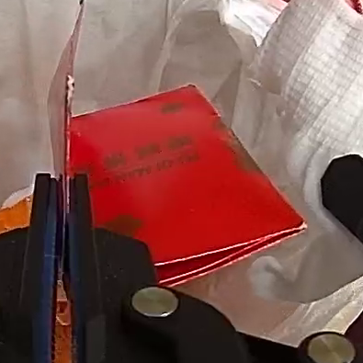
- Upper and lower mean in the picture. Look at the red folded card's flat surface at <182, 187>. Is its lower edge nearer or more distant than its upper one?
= Nearer
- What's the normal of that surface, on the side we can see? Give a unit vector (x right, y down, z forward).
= [0.00, -0.74, -0.67]
